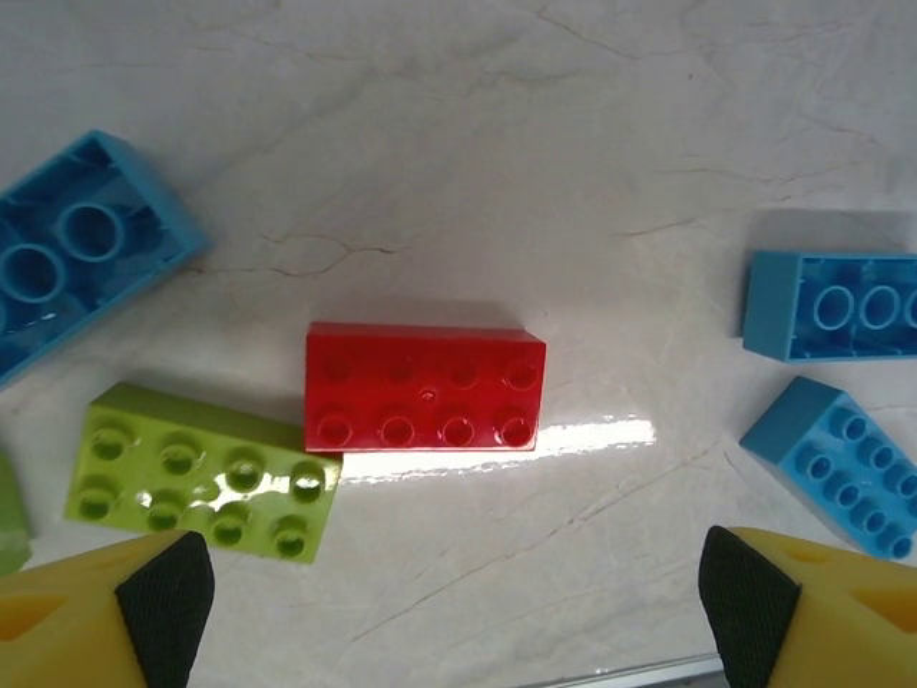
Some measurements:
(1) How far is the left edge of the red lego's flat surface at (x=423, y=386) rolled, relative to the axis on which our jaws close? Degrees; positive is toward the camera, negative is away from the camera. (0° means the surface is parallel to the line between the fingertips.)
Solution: 11
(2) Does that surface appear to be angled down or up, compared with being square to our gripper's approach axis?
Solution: Up
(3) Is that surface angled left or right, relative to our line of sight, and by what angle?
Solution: 9° right
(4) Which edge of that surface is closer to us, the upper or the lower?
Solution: Upper
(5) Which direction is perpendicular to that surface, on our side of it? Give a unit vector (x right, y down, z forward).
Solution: x=0.21, y=0.20, z=-0.96
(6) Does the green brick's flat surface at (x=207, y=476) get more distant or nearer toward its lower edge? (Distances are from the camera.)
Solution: More distant
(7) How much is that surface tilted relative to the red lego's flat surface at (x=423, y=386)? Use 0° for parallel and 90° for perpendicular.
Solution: 2°
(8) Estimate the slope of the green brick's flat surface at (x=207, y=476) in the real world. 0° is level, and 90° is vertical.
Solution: 3°
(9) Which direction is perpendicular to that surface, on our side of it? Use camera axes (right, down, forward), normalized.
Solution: x=0.21, y=0.17, z=-0.96
